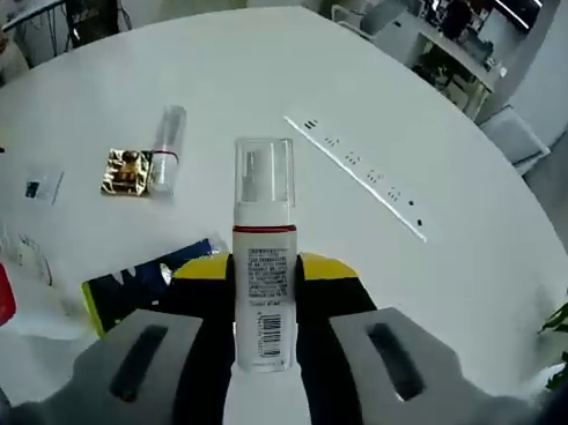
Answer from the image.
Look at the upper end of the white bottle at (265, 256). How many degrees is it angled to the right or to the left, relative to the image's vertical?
1 deg left

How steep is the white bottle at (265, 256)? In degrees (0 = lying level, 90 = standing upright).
29 deg

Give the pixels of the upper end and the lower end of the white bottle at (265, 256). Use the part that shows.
(263, 138) and (267, 371)

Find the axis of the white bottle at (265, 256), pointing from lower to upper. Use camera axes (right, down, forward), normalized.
[-0.02, -1.00, -0.07]

